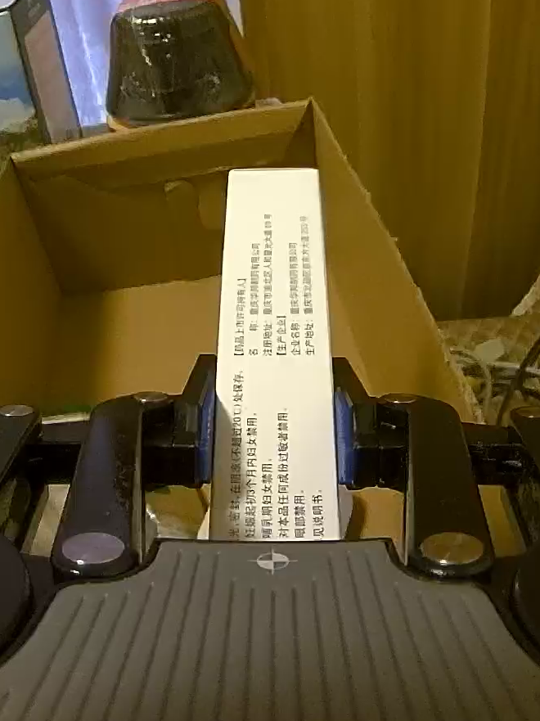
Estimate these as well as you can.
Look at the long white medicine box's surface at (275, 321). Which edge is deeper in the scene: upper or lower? Upper.
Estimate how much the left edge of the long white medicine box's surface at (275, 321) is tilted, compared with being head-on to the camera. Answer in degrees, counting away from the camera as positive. 2
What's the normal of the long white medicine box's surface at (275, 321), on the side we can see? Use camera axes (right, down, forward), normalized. [-0.04, -0.47, -0.88]
